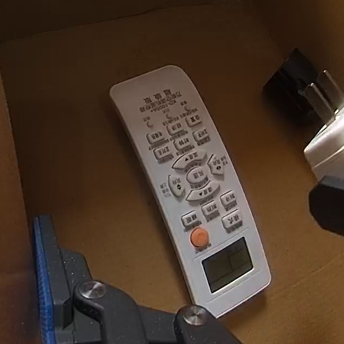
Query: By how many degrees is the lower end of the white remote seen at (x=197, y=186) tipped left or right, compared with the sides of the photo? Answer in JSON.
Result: {"direction": "right", "degrees": 22}
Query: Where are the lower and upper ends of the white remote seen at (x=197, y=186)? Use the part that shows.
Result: (x=238, y=308) and (x=142, y=69)
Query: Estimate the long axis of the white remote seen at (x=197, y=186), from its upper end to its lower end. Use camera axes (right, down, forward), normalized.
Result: [0.41, 0.91, -0.03]
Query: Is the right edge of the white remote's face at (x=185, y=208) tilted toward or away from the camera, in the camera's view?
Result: Away
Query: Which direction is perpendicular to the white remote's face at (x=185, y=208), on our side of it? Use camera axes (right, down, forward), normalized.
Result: [0.32, -0.18, -0.93]
